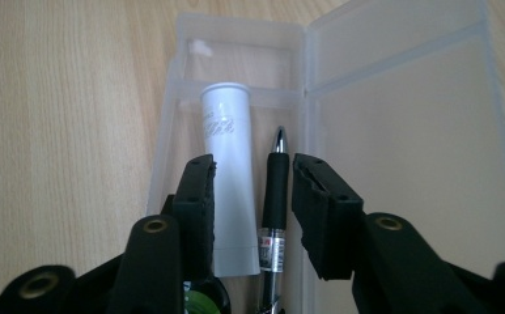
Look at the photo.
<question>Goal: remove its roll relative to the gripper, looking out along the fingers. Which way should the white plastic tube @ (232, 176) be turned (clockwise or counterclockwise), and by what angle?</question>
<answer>turn it 7 degrees clockwise</answer>
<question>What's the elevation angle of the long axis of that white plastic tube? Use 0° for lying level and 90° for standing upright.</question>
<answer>5 degrees</answer>
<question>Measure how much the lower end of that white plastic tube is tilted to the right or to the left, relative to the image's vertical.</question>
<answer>6 degrees to the right</answer>
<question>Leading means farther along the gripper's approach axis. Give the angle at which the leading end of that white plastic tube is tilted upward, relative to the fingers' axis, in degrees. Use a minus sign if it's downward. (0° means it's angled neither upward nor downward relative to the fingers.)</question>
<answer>63</answer>
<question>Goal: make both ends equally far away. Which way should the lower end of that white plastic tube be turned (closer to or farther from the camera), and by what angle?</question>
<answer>turn it 6 degrees farther from the camera</answer>
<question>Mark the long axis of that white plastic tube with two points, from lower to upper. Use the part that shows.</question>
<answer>(242, 275) and (222, 82)</answer>
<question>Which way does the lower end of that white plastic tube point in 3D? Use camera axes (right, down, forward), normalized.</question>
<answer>[0.11, 0.98, -0.16]</answer>
